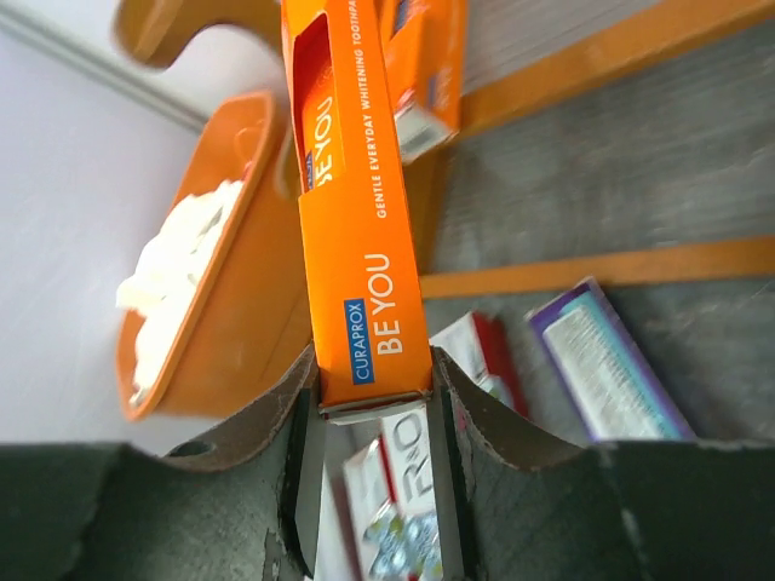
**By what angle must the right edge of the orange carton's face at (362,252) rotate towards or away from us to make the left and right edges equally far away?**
Turn it away from us by 3 deg.

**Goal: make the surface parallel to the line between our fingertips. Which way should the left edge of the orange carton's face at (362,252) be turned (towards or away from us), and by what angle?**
0 deg.

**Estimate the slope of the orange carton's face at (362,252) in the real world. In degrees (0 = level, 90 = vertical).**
48 deg.

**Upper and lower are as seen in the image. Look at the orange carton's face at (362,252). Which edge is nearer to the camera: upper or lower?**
Lower.

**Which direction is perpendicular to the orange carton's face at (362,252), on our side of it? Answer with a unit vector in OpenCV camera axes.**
[0.01, -0.29, -0.96]

